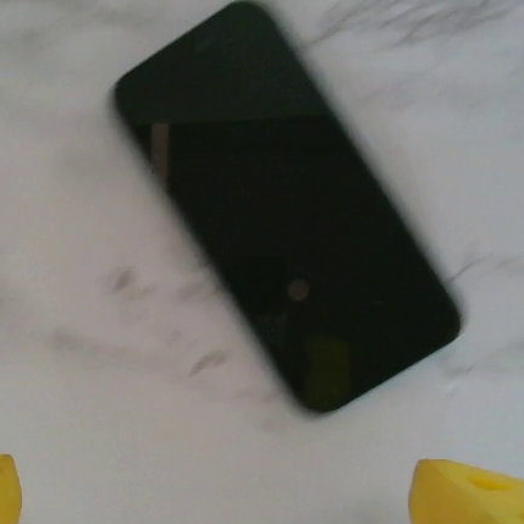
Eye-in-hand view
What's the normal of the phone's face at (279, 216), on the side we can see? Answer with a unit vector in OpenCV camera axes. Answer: [0.04, -0.05, -1.00]
